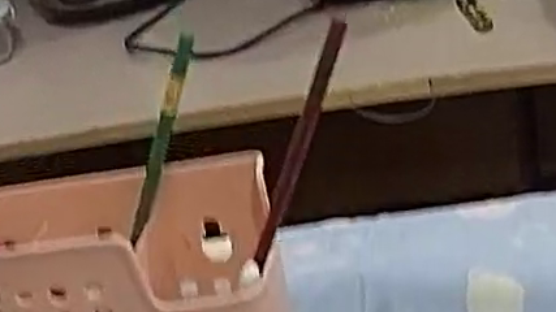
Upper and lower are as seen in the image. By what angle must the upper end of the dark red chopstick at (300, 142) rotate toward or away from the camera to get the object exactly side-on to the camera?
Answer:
turn it 13 degrees away from the camera
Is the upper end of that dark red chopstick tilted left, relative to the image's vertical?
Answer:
no
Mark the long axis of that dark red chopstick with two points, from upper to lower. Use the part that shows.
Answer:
(340, 18) and (258, 267)
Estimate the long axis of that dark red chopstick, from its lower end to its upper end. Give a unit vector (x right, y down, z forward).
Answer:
[0.30, -0.92, -0.25]
